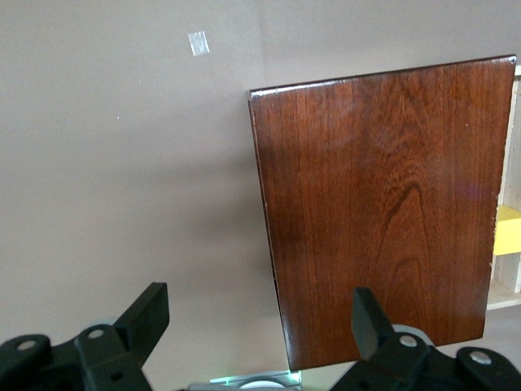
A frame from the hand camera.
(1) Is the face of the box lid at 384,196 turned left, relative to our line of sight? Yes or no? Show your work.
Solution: Normal (right, down, forward): x=0.07, y=0.31, z=-0.95
Result: No.
